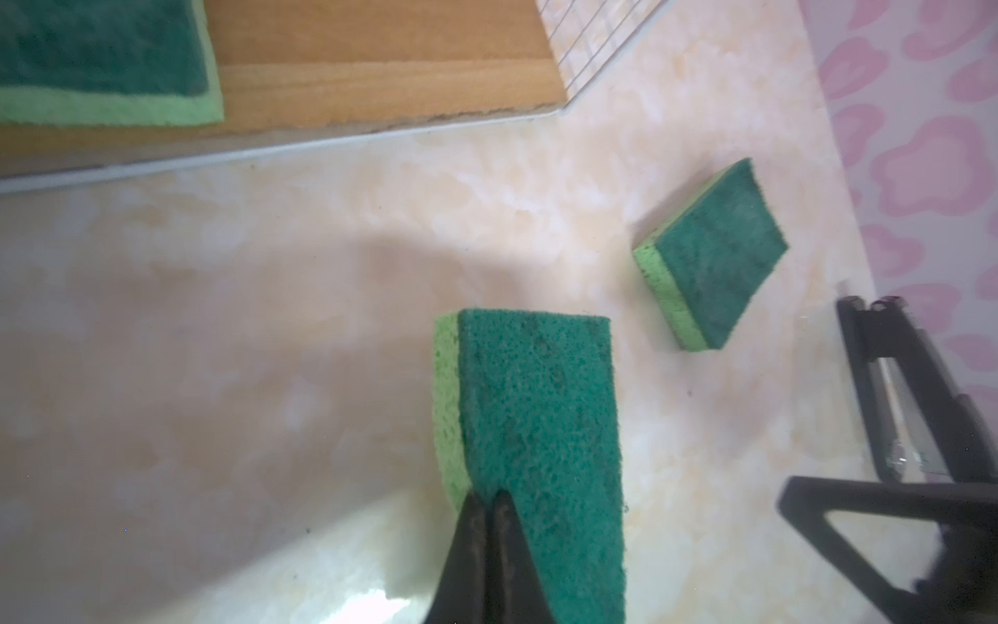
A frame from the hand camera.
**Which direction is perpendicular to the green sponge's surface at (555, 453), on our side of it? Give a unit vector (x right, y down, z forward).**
x=0.59, y=-0.10, z=-0.80

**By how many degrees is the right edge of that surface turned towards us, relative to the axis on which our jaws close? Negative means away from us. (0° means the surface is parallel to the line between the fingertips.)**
-33

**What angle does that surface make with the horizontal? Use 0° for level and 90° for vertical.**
8°.

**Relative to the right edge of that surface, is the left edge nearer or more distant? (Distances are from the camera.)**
Nearer.

